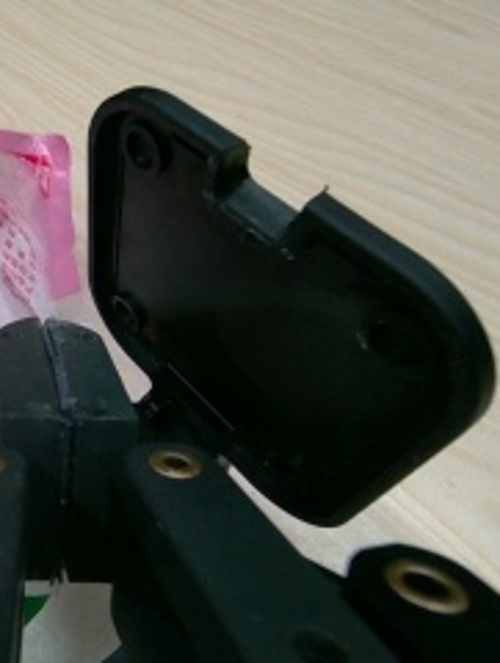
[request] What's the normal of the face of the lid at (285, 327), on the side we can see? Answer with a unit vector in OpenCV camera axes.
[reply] (-0.69, 0.53, -0.49)
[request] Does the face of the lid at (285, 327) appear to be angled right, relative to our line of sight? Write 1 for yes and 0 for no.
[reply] 0
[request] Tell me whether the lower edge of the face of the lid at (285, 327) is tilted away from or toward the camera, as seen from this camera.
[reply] away
